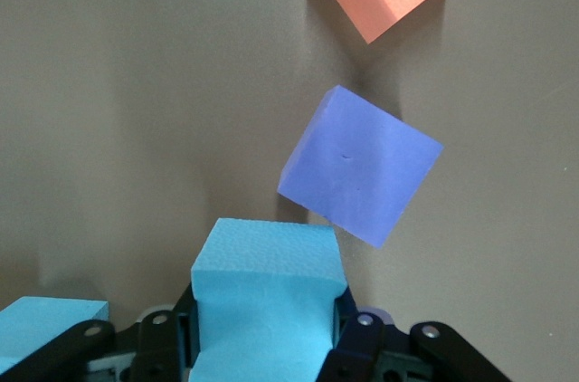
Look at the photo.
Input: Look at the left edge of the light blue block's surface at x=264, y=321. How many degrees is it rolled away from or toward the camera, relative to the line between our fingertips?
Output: 1 degree toward the camera
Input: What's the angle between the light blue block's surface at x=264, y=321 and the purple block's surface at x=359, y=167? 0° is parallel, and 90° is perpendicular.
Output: 3 degrees
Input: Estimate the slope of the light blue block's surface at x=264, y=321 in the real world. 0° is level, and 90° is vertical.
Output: 2 degrees
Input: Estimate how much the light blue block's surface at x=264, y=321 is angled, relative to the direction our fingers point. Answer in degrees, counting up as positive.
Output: -6
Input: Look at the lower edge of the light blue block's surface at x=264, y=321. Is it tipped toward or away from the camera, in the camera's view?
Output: away from the camera
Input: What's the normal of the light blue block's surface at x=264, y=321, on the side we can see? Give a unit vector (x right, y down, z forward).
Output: [0.01, 0.25, -0.97]
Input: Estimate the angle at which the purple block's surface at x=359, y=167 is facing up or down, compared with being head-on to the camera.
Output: 9 degrees down
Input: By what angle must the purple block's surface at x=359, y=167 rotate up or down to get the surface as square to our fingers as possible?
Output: turn it 4 degrees up
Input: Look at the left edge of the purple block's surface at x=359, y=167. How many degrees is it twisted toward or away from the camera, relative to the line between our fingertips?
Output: 0 degrees
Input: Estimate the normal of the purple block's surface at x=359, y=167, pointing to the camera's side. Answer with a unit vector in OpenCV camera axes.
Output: [-0.01, 0.21, -0.98]
